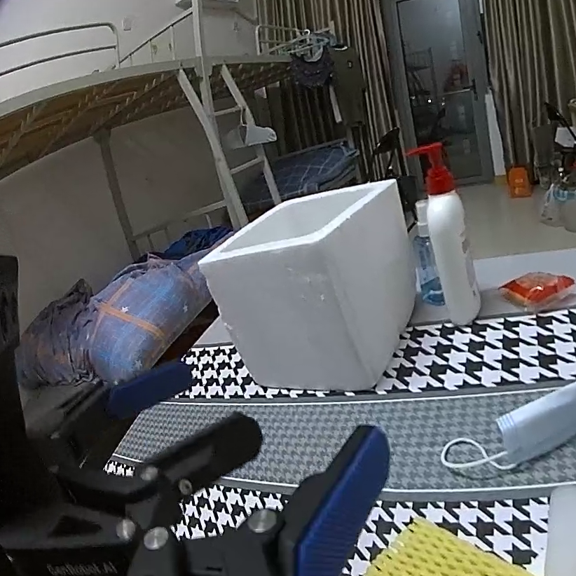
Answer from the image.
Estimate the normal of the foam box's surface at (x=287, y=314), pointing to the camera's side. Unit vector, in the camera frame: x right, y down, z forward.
x=-0.53, y=0.50, z=-0.69

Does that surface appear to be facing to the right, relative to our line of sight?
no

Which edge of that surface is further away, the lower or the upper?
lower

